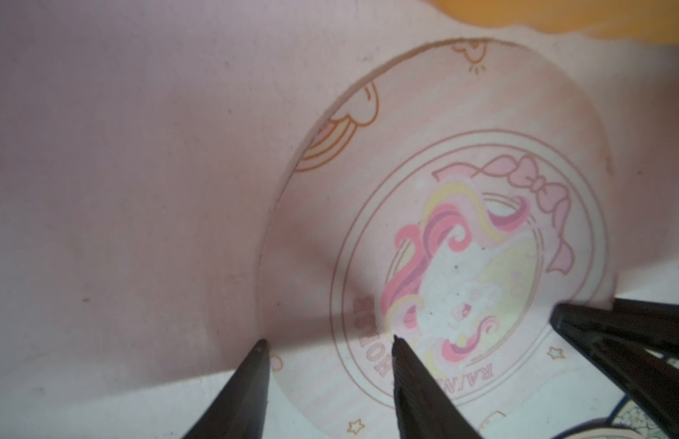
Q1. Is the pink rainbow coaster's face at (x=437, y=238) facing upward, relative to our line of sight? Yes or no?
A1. no

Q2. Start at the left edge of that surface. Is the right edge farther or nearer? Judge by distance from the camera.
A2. farther

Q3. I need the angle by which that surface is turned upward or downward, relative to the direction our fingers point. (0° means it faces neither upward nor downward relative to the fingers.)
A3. upward by 11 deg

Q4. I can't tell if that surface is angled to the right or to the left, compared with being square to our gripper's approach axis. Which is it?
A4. to the right

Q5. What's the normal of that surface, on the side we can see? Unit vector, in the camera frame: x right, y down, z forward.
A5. x=0.25, y=0.28, z=-0.93

